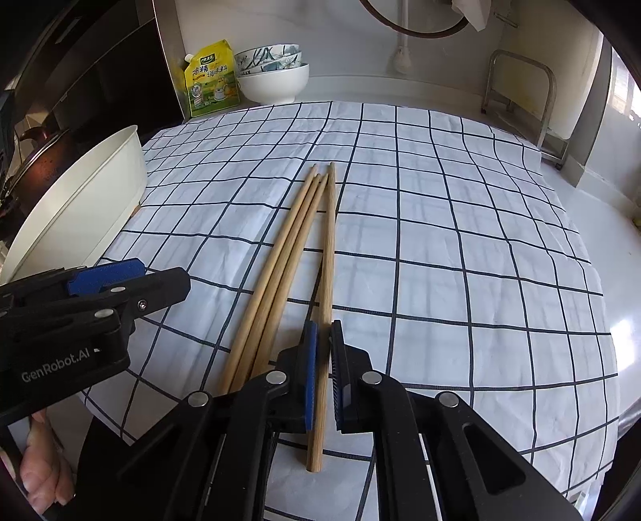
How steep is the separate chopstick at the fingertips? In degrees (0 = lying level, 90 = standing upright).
0°.
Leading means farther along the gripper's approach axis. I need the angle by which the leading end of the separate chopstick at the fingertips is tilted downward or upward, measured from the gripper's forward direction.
41° up.
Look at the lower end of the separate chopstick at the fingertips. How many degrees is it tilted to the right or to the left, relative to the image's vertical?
3° left.
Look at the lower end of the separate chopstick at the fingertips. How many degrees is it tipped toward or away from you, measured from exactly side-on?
38° toward.
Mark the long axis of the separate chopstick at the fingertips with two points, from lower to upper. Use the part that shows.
column 316, row 472 and column 332, row 162
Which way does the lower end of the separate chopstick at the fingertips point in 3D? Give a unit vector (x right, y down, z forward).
x=-0.06, y=0.79, z=-0.61
